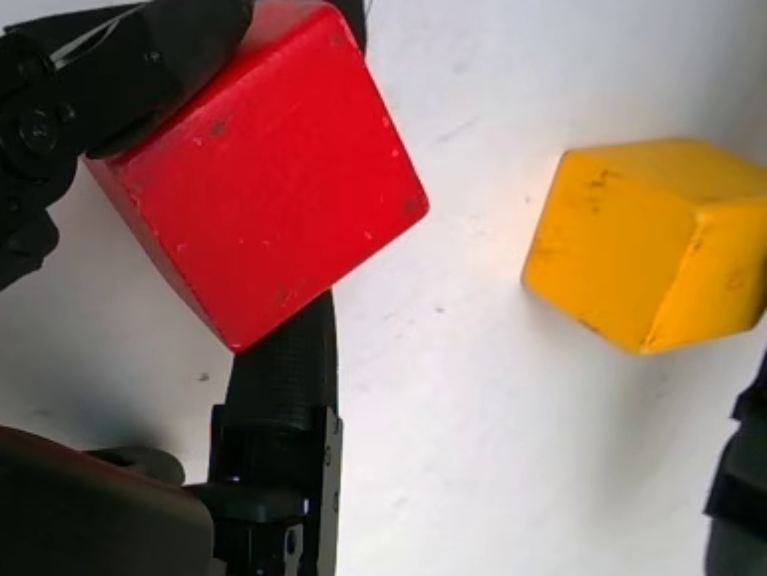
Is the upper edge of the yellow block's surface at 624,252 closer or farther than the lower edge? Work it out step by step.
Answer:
Normal (right, down, forward): x=-0.82, y=0.19, z=-0.54
Result: Closer
